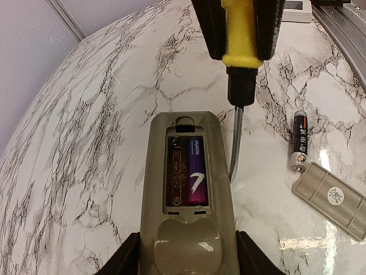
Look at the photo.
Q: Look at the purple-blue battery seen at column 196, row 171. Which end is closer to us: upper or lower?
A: the lower end
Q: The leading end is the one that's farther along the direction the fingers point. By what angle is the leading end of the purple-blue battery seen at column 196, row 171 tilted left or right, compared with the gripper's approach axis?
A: 0°
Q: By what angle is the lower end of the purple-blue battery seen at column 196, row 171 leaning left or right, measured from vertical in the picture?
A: right by 2°
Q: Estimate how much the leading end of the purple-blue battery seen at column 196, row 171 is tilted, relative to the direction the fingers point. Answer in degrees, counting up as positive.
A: 29
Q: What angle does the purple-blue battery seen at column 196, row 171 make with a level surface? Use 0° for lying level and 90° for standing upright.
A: 3°
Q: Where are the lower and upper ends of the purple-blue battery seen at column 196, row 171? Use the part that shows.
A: column 198, row 205 and column 195, row 137
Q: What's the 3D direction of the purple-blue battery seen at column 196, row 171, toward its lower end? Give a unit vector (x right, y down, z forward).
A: (0.00, 0.78, -0.62)
